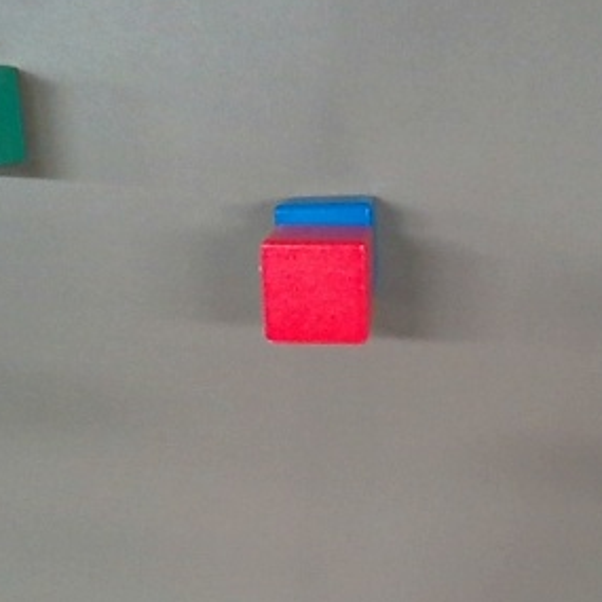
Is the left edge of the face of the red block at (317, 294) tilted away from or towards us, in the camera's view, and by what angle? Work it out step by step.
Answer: Normal (right, down, forward): x=-0.18, y=0.28, z=-0.94
Result: 10° away from us
